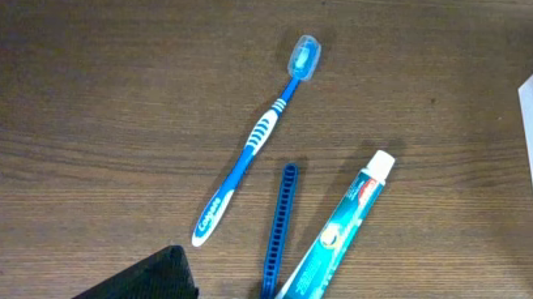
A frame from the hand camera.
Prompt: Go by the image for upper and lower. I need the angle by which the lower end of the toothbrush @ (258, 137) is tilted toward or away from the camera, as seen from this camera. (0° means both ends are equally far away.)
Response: 6° toward the camera.

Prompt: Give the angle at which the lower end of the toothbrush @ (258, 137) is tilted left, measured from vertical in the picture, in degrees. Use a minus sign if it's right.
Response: 32

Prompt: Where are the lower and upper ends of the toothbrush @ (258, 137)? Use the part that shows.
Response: (192, 245) and (319, 41)

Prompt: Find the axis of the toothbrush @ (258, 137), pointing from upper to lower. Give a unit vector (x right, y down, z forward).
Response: (-0.50, 0.86, -0.09)

